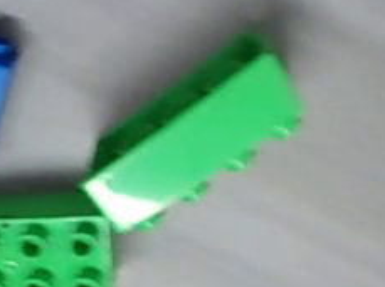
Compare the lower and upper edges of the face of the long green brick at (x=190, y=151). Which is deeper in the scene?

the lower edge

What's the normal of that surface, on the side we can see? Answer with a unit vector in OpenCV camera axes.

(0.01, 0.37, -0.93)

